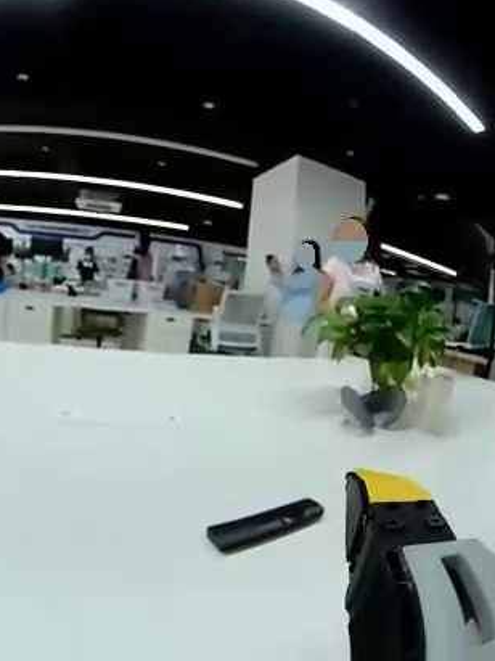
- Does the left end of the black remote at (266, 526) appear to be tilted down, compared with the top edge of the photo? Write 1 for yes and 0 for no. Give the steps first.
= Ends: left (209, 541); right (321, 506)
Result: 1
